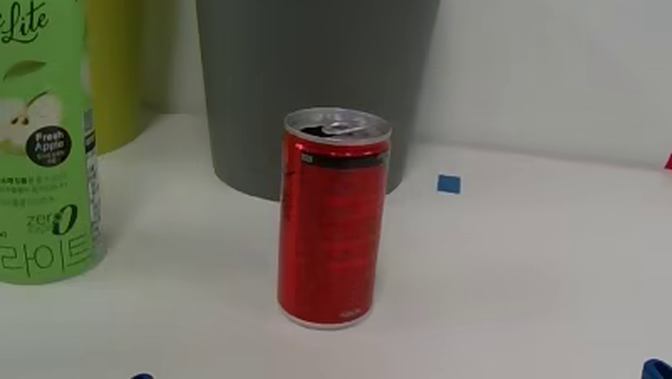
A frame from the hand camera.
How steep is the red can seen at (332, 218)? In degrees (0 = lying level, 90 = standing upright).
90 deg

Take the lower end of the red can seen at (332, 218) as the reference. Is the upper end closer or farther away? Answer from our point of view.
Closer

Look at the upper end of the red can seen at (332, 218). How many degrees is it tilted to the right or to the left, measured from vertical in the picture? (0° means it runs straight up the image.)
5 deg right

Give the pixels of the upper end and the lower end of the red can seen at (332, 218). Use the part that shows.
(341, 109) and (323, 327)

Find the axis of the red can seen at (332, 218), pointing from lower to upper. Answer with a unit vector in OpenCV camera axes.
[0.08, -0.92, -0.39]

